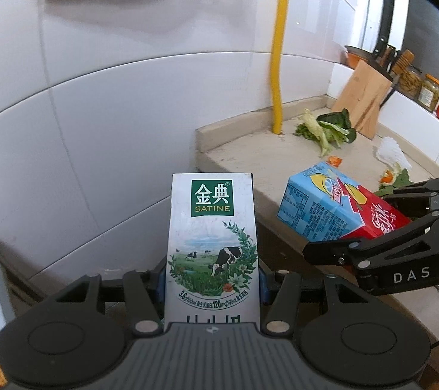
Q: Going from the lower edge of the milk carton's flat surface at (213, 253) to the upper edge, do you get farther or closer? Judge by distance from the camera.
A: farther
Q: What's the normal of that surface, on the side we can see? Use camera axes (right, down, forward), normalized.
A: [0.01, -0.47, -0.88]
